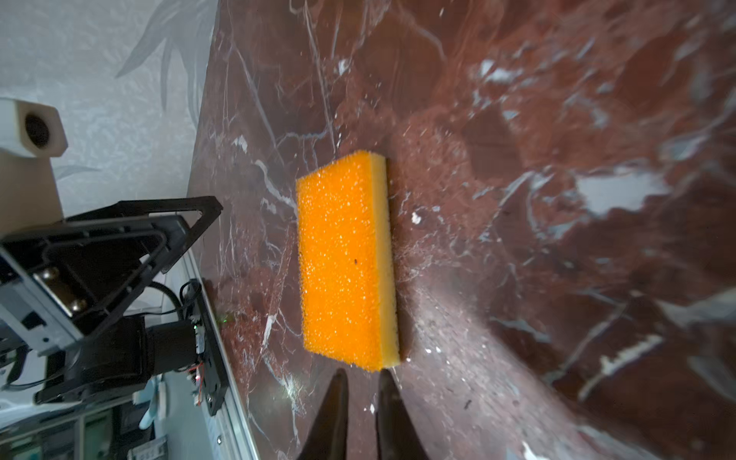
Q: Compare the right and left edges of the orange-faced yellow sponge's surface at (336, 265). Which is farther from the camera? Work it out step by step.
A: Normal (right, down, forward): (-0.68, -0.04, -0.73)
Result: Left
